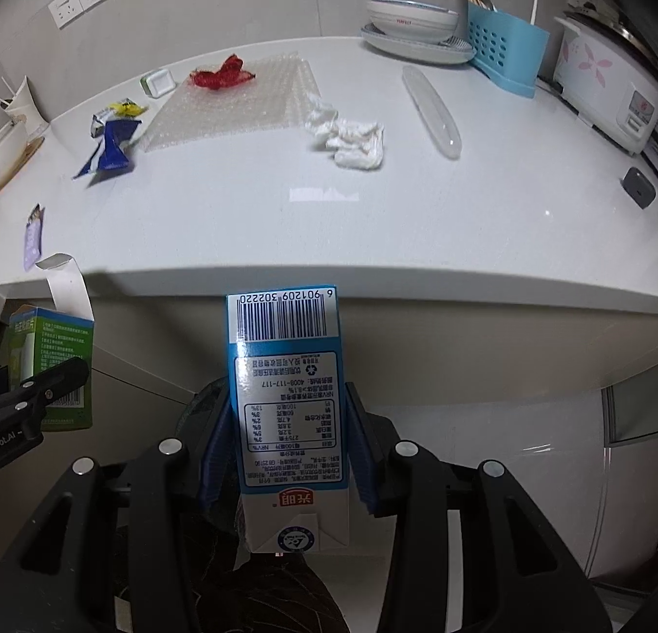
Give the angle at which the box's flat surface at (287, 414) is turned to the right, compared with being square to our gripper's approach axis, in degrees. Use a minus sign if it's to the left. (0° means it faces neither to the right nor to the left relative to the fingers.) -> 0
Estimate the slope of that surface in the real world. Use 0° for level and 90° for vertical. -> 17°
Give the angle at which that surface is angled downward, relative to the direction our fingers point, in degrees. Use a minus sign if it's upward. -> -23
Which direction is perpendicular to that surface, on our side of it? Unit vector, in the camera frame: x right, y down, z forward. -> x=0.12, y=-0.15, z=-0.98
